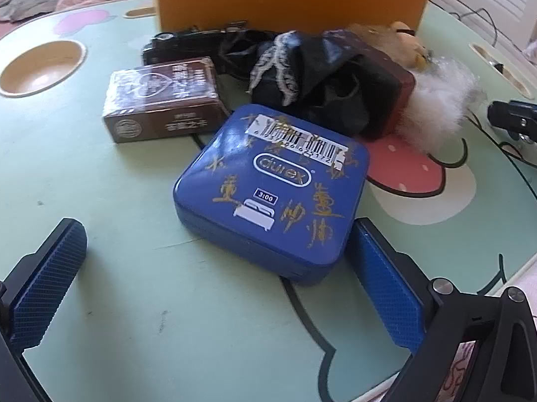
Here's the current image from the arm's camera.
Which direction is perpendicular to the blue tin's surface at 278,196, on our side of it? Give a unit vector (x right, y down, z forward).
[0.12, -0.52, -0.85]
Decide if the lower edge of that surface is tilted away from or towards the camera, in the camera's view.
Towards.
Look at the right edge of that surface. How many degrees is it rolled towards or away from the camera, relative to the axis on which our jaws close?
Towards by 2°.
